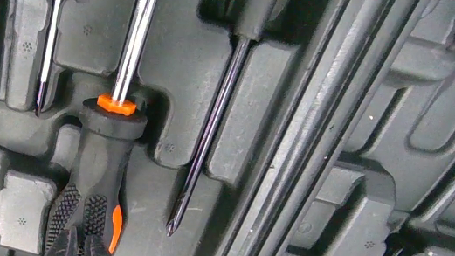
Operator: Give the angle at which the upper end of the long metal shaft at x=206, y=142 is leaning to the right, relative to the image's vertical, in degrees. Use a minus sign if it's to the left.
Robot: 21
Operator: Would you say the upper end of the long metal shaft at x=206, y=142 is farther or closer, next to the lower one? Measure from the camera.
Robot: closer
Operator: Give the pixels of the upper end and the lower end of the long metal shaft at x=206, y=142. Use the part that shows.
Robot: x=246, y=37 and x=169, y=235
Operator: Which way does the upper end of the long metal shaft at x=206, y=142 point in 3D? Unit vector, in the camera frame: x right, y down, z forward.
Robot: x=0.33, y=-0.90, z=-0.27
